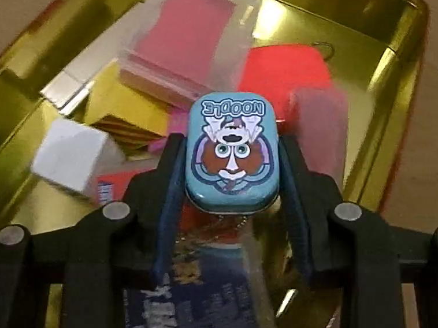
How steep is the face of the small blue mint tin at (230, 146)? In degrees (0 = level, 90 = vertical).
4°
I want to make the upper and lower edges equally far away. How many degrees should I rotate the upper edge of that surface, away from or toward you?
turn it toward me by 26°
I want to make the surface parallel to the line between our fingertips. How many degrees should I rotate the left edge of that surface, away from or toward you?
turn it toward me by 2°
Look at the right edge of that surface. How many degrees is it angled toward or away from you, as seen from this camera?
toward me by 2°
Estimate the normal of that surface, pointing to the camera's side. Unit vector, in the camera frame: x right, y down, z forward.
(-0.06, -0.39, -0.92)
